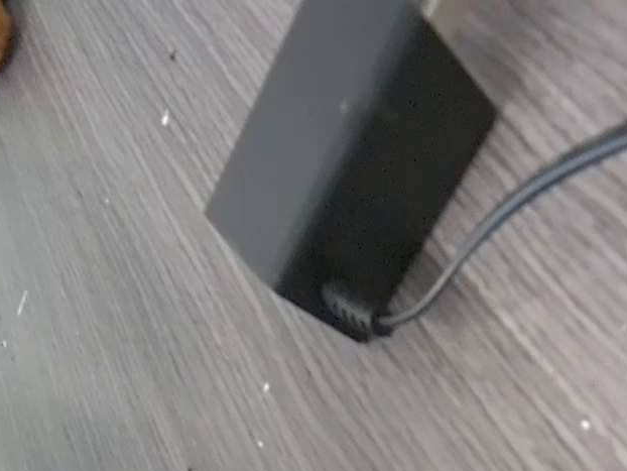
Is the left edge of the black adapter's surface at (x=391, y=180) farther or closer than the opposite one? closer
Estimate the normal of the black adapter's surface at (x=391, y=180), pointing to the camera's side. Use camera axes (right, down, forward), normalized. [0.42, 0.29, -0.86]
